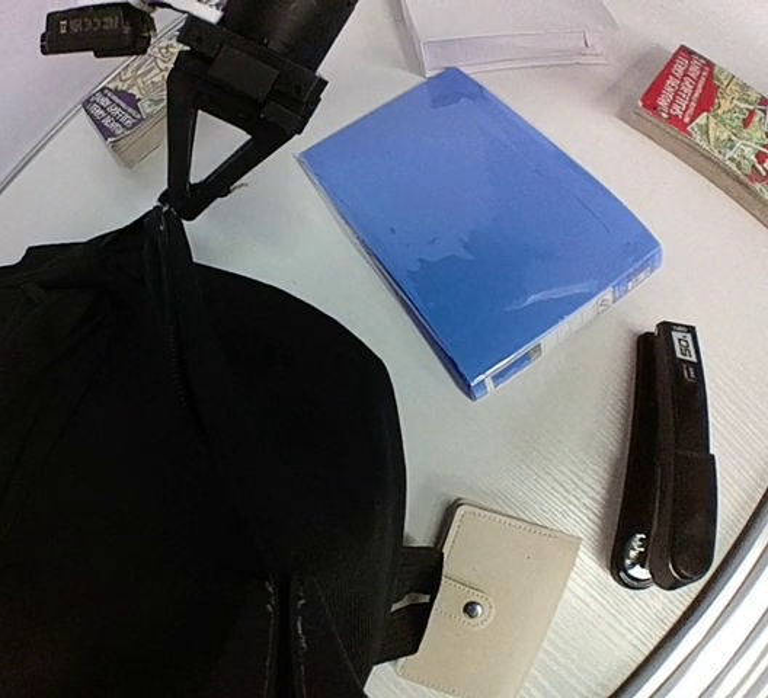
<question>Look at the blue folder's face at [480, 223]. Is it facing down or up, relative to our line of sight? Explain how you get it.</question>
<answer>Normal (right, down, forward): [-0.15, -0.35, -0.92]
Result: Up.</answer>
